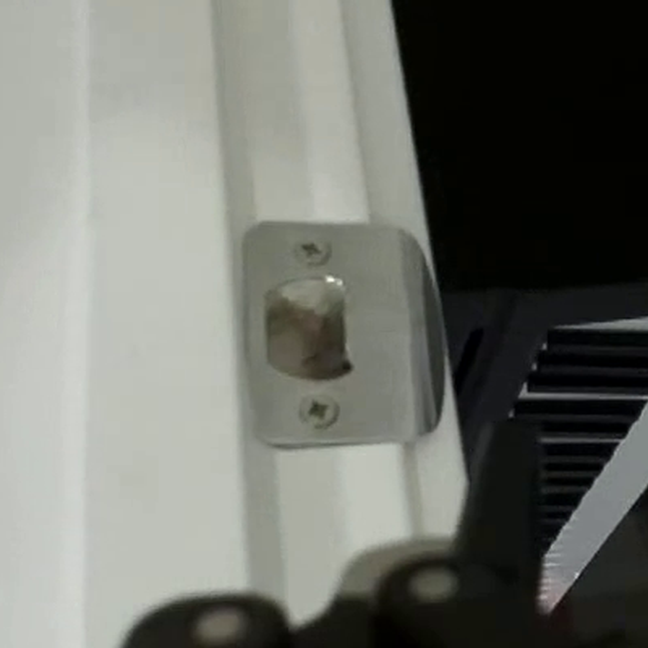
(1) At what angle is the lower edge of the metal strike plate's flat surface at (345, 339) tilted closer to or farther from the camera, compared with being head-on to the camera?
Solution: 21° closer to the camera
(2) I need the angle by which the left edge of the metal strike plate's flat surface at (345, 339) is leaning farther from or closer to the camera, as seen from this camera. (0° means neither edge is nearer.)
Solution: 11° closer to the camera
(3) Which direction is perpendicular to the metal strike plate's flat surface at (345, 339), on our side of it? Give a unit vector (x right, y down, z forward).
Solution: x=0.16, y=-0.36, z=-0.92
